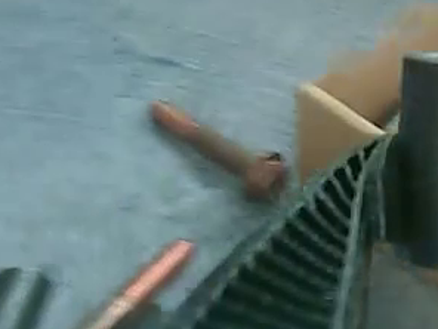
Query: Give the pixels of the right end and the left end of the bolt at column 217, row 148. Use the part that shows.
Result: column 282, row 188 and column 150, row 106
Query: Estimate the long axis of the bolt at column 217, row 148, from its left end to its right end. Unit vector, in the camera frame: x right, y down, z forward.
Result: [0.64, 0.45, -0.62]
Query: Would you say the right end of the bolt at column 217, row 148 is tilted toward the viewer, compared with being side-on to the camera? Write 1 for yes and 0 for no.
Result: 1
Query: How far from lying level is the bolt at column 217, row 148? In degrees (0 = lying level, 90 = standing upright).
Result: 4°
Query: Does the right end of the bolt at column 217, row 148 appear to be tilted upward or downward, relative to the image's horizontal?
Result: Down
